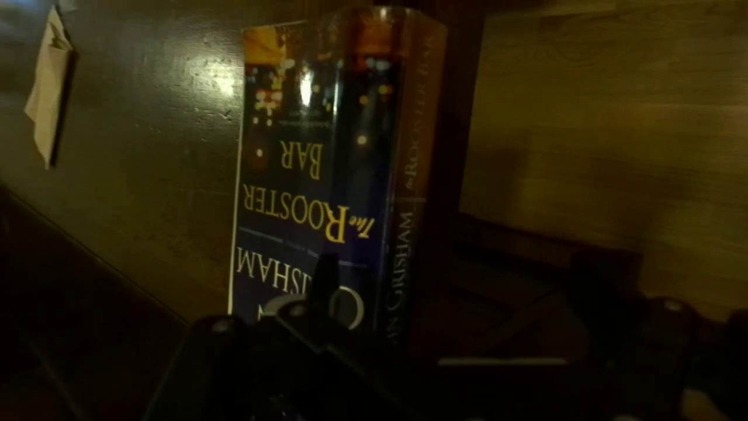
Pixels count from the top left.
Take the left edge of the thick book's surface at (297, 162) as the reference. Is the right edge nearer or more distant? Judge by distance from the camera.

Nearer.

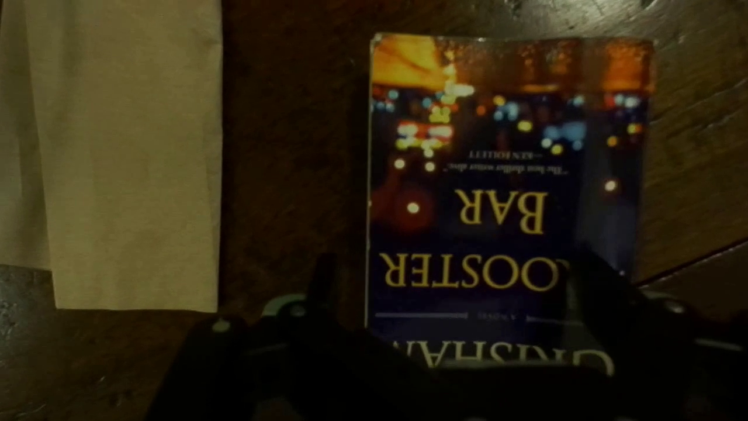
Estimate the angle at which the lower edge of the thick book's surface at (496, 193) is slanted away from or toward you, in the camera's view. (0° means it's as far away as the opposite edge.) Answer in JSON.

{"direction": "away", "degrees": 5}

